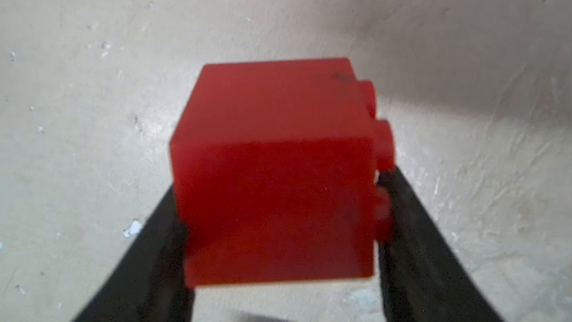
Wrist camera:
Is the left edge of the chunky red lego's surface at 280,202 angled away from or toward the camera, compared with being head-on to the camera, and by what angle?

3° away

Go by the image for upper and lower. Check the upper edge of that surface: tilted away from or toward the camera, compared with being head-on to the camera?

toward

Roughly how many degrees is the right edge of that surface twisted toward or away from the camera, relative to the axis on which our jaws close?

2° toward

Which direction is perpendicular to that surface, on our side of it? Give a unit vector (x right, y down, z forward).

x=-0.03, y=0.55, z=-0.84

